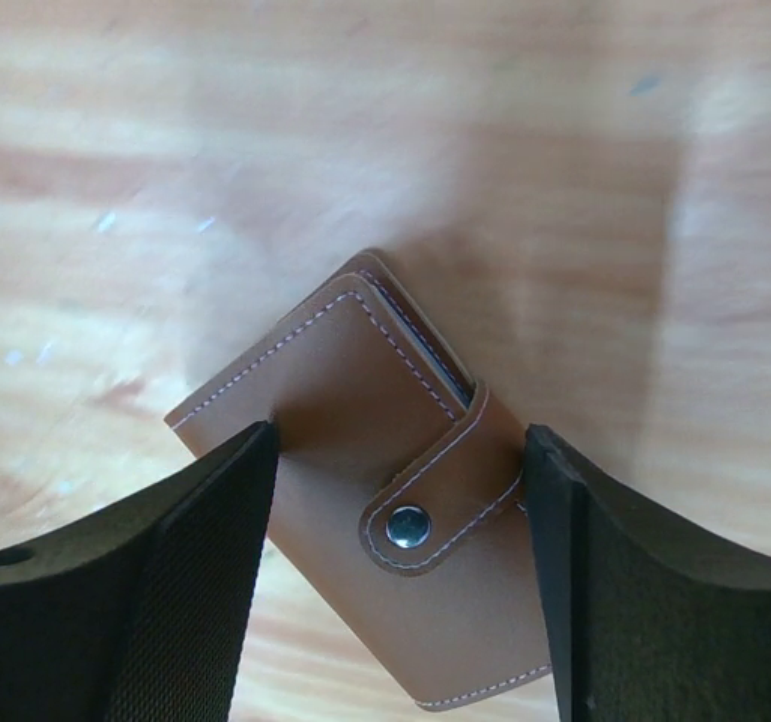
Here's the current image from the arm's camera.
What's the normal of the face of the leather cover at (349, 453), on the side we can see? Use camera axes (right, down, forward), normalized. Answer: (-0.20, 0.23, -0.95)
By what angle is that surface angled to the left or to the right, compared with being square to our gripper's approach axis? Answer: 10 degrees left
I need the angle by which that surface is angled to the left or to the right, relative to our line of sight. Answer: 15 degrees left
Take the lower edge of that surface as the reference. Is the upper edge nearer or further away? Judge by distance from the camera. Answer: nearer
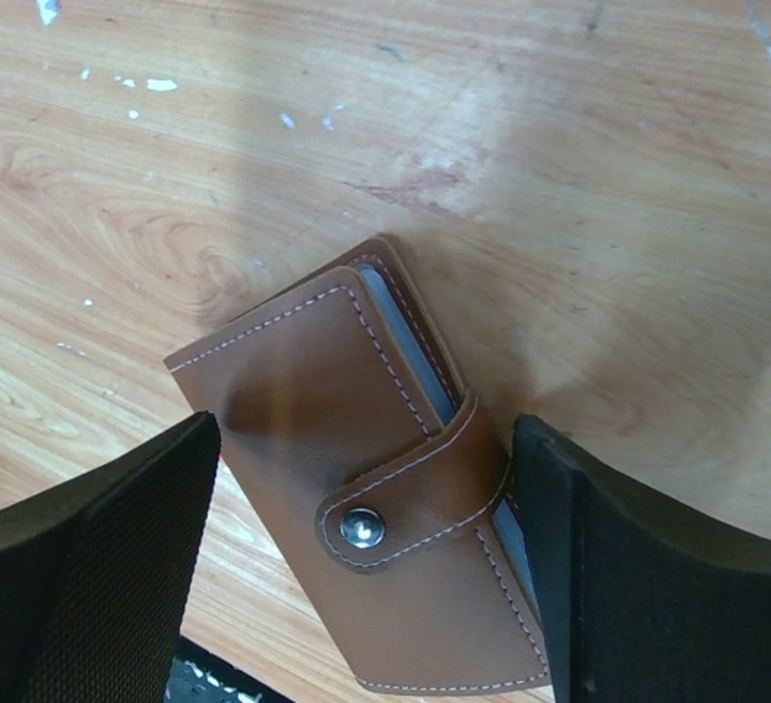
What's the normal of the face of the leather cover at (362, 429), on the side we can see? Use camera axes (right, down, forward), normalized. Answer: (-0.33, 0.31, -0.89)
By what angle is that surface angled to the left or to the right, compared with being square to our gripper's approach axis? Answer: 22 degrees left
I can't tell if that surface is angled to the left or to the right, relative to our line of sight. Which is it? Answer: left
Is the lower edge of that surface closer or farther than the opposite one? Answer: farther
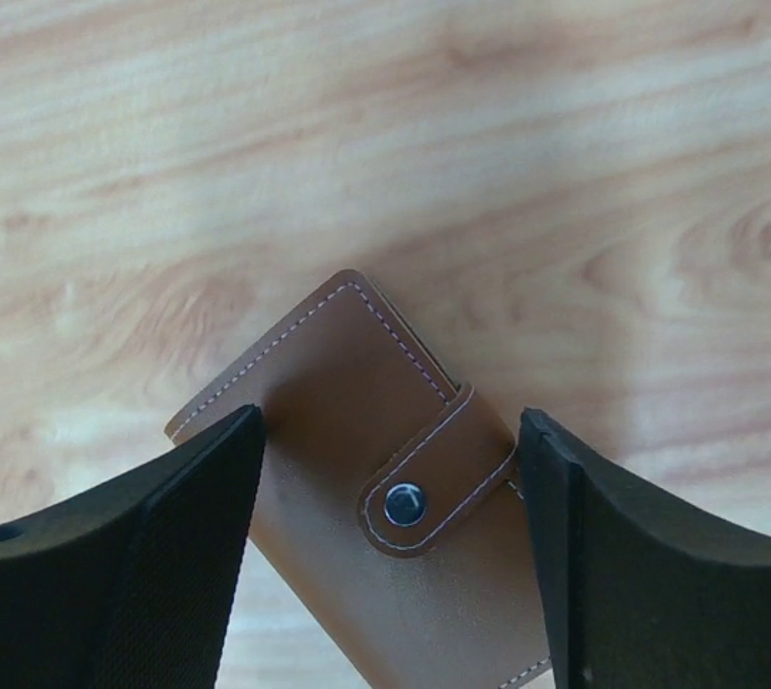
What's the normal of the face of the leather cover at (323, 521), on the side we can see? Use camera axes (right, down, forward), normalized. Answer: (-0.13, 0.09, -0.99)
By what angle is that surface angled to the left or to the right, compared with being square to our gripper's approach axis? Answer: 7 degrees left
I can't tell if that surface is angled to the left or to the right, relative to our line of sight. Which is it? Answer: left
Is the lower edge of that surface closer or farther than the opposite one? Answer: farther
